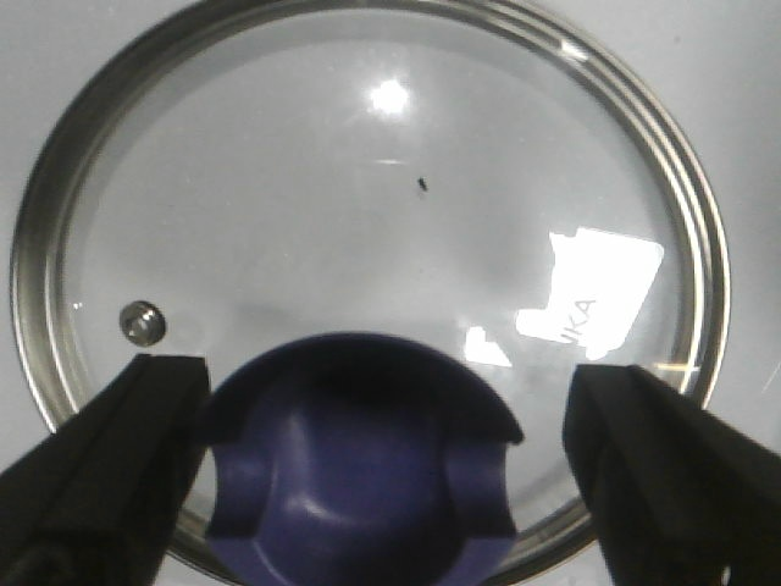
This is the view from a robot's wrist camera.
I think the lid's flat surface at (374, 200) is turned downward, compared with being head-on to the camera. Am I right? Yes.
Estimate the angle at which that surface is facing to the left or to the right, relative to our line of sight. Left by 2°.
